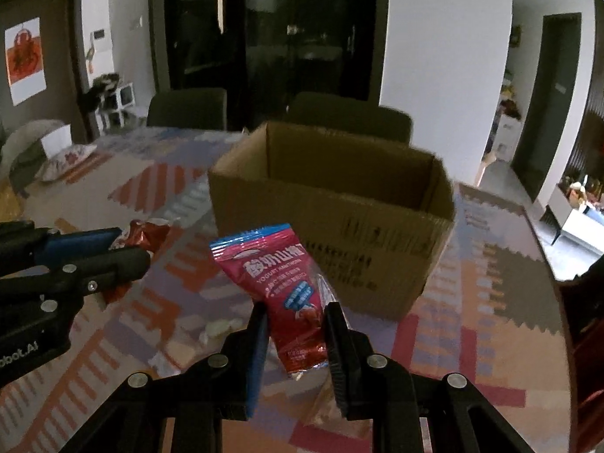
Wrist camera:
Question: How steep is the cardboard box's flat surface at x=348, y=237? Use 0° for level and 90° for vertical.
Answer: 88°.

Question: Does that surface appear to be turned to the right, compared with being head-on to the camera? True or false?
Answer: False.

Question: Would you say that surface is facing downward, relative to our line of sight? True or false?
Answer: True.

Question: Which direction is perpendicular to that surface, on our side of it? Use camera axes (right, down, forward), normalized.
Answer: [-0.33, 0.61, -0.72]

